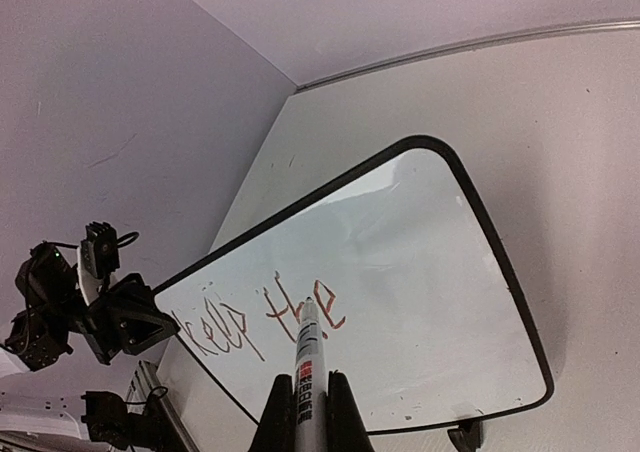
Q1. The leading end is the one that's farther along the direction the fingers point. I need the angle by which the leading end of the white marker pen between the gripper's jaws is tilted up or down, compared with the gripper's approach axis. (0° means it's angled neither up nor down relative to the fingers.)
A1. Down by 26°.

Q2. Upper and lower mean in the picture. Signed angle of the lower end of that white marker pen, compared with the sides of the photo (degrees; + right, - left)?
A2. 0

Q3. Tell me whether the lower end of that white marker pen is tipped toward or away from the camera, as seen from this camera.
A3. Toward the camera.

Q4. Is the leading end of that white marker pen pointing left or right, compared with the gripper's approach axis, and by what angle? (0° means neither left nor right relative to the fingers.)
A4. Left by 1°.

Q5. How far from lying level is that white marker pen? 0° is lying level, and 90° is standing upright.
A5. 35°.

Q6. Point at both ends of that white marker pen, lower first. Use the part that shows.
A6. [310, 451] and [310, 297]

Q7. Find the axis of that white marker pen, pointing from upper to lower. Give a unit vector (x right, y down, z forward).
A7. x=0.03, y=0.05, z=-1.00

